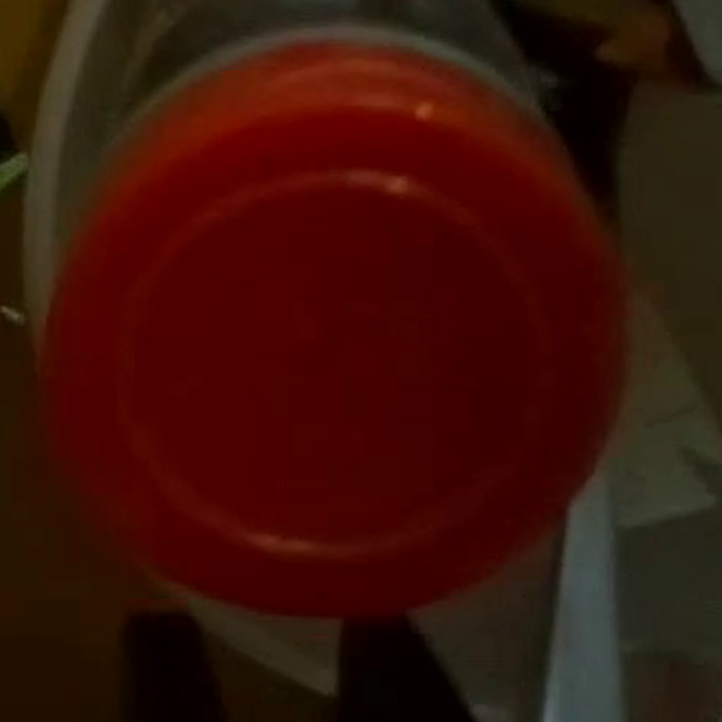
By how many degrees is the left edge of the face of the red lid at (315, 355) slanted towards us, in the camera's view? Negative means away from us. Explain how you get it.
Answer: Normal (right, down, forward): x=0.10, y=0.43, z=-0.90
Result: 5
